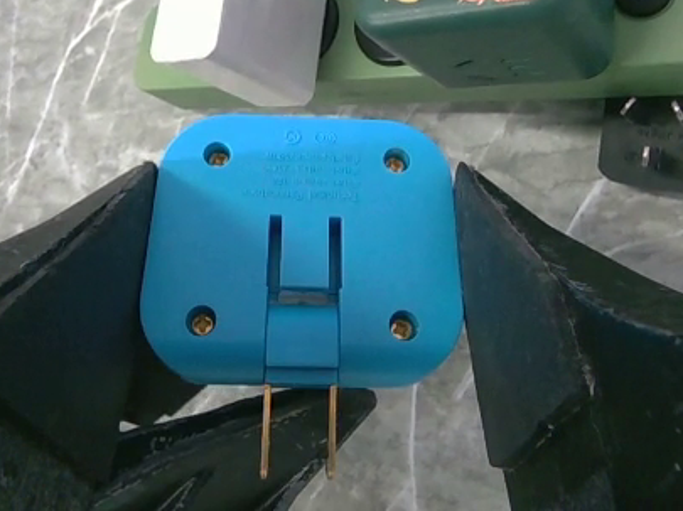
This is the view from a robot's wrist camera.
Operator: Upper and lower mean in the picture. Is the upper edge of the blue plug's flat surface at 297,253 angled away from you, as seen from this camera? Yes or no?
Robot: yes
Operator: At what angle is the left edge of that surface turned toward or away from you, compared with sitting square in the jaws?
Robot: 2° toward
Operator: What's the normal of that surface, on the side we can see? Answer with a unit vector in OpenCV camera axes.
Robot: (0.04, -0.23, -0.97)
